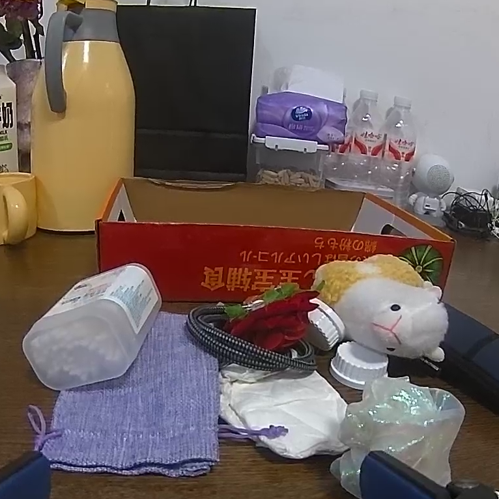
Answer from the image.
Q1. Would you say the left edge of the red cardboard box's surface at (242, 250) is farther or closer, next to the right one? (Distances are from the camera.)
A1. closer

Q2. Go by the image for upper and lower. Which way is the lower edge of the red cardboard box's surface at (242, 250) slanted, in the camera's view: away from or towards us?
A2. away

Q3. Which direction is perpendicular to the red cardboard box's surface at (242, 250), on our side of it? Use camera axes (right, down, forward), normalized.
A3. (0.18, 0.35, -0.92)

